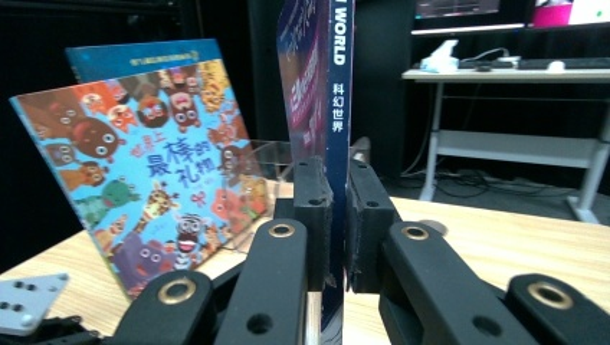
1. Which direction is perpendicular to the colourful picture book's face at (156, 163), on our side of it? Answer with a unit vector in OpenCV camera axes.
x=0.81, y=-0.07, z=-0.58
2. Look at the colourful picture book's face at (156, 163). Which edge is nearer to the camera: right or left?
The left edge.
